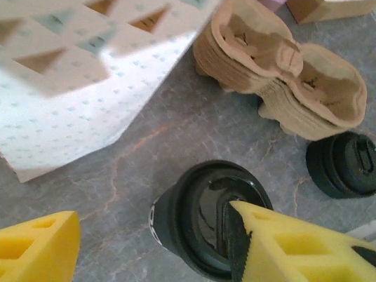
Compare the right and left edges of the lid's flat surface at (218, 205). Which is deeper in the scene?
Right.
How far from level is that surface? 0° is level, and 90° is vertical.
3 deg.
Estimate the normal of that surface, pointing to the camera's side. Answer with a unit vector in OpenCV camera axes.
(0.43, -0.31, -0.85)
